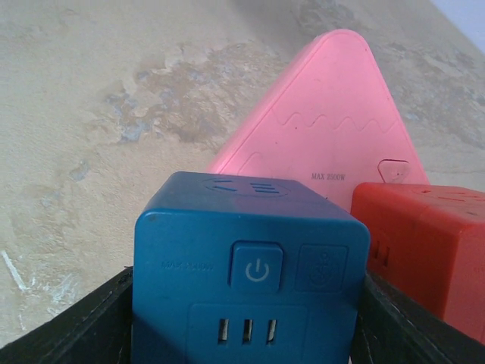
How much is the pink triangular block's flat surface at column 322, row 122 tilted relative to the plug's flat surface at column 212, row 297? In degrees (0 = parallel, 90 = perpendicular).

2 deg

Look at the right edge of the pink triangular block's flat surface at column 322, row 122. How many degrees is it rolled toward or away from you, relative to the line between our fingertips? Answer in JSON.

{"direction": "away", "degrees": 8}

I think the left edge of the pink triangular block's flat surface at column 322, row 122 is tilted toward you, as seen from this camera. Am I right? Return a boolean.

true

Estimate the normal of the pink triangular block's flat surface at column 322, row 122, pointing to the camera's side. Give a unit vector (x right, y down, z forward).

x=0.12, y=0.16, z=-0.98

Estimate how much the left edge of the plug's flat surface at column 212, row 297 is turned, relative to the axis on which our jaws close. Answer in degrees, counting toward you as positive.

7

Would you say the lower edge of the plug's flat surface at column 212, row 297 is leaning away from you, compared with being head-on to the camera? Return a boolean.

true

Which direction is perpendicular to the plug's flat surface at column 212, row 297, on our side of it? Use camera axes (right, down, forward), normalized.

x=0.10, y=0.15, z=-0.98

